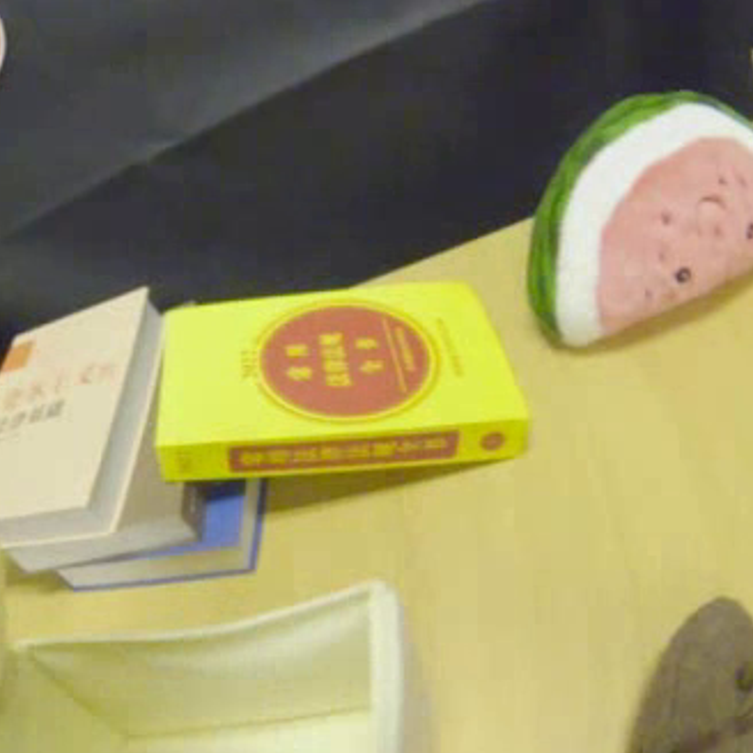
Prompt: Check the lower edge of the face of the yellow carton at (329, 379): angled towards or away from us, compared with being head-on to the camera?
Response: towards

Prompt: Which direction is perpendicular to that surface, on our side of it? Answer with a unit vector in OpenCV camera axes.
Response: [0.02, -0.74, -0.67]

